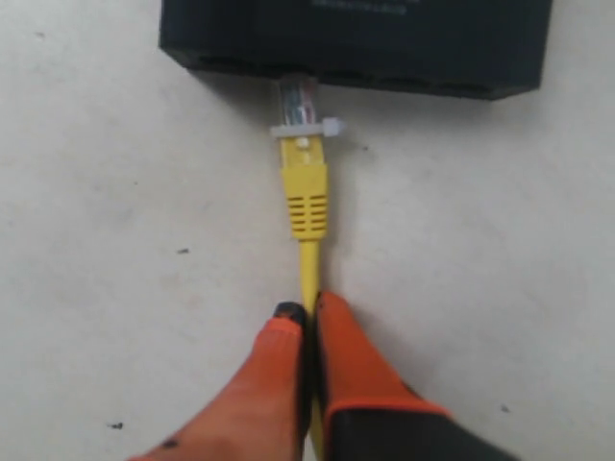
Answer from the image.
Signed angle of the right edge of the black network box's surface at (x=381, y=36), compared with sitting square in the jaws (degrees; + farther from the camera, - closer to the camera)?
3

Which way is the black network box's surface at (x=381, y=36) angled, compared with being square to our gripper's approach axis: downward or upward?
Upward

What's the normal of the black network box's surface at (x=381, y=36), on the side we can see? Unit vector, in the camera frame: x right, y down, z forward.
(0.06, 0.17, -0.98)

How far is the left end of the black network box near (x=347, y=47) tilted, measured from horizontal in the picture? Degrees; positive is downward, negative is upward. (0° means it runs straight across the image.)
-4

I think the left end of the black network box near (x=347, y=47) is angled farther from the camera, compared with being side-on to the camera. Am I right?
No

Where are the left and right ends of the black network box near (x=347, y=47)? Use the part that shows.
(x=159, y=33) and (x=545, y=59)

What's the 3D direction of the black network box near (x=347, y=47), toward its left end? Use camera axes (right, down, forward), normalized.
(-1.00, -0.04, -0.07)

